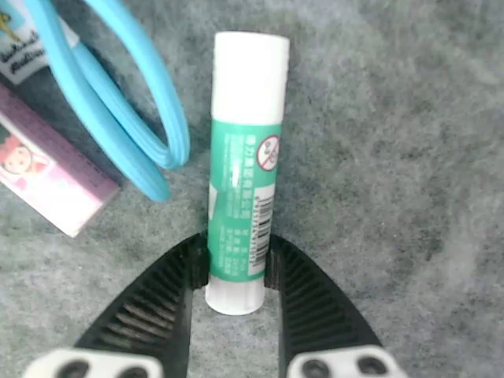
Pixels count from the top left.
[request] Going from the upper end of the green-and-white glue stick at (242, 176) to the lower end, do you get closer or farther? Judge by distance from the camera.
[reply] farther
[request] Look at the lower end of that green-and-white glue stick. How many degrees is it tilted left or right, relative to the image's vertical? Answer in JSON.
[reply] {"direction": "left", "degrees": 2}
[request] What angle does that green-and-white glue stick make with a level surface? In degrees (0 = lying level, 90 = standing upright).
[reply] 0°
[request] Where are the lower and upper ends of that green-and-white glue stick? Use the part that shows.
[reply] (237, 315) and (246, 32)
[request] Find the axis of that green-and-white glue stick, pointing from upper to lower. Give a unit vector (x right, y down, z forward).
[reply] x=-0.04, y=0.97, z=0.25
